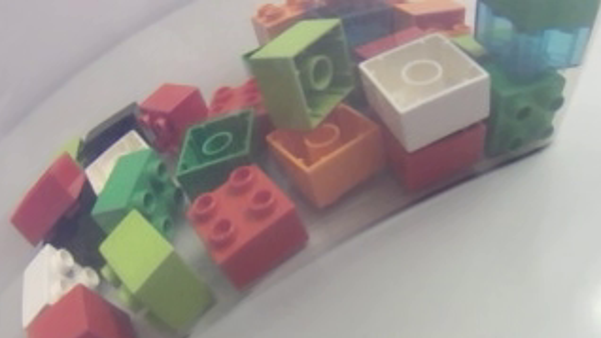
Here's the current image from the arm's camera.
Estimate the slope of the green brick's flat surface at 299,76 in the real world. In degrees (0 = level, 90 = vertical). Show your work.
Normal (right, down, forward): [0.39, 0.61, -0.69]
Up: [-0.28, -0.72, -0.64]
Result: 84°.
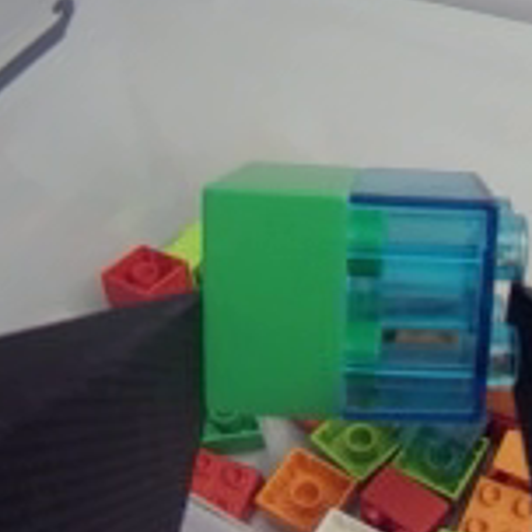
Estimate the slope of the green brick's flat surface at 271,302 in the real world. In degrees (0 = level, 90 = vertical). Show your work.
Normal (right, down, forward): [-0.18, 0.19, -0.96]
Up: [-0.14, -0.60, -0.79]
Result: 48°.
